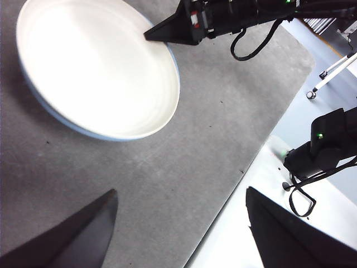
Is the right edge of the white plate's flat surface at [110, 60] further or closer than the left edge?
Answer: Further
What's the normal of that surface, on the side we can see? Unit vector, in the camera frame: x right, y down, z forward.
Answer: [0.57, 0.03, -0.82]
